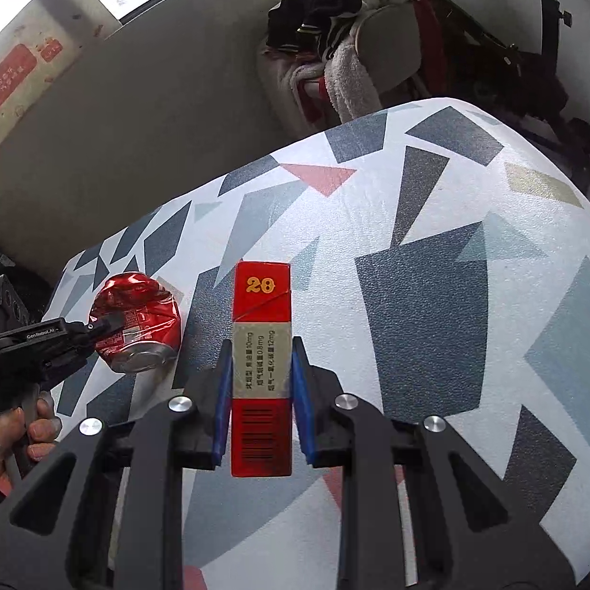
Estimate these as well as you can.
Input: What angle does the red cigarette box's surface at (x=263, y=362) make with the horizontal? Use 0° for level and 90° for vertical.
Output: 36 deg
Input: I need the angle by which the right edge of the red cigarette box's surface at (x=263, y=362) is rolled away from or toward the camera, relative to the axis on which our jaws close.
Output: away from the camera by 2 deg
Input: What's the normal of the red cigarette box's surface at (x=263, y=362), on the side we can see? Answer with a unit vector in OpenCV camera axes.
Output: [0.14, -0.31, -0.94]
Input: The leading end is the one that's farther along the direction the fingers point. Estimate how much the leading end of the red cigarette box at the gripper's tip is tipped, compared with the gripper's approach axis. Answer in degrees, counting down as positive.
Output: -54
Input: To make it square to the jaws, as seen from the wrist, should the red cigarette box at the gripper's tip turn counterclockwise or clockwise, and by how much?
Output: 0 deg
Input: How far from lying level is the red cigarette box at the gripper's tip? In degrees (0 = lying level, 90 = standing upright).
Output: 17 deg
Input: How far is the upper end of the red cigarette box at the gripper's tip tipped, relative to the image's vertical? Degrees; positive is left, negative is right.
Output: 0
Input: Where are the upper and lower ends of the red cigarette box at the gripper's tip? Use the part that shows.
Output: (x=261, y=261) and (x=262, y=477)
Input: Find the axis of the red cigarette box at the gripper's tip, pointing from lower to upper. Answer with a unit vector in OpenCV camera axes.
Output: [-0.04, -0.95, 0.30]
